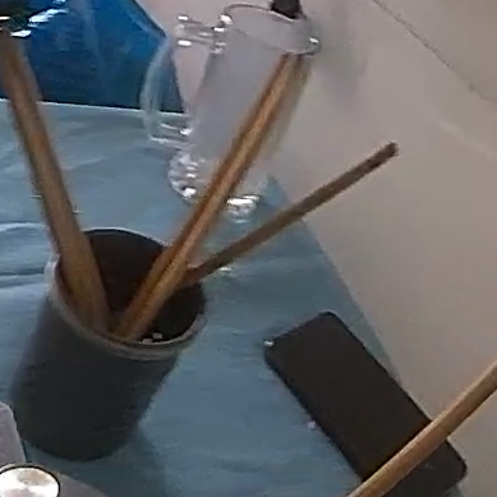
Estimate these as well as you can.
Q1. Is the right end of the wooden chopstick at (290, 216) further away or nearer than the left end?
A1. nearer

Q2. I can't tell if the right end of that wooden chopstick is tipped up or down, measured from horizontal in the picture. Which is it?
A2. up

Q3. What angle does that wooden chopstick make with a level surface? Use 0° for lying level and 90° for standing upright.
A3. 58°

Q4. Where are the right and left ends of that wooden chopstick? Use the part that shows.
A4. (397, 145) and (181, 282)

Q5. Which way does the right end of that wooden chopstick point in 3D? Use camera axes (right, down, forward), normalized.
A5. x=0.82, y=-0.47, z=-0.32

